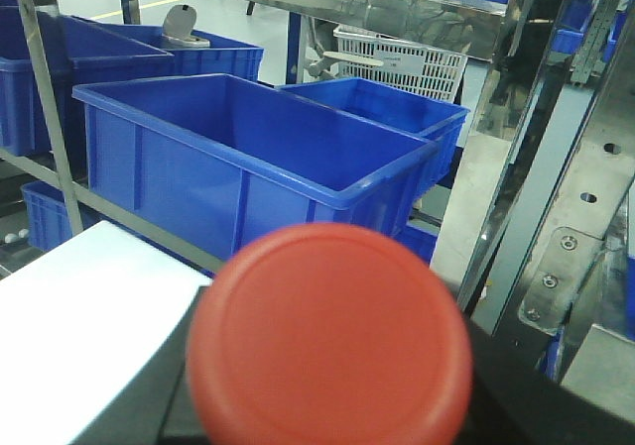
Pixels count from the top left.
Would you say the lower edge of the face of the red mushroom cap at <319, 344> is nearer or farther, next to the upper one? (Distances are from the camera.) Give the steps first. Normal (right, down, forward): [0.15, -0.54, -0.83]
Result: nearer
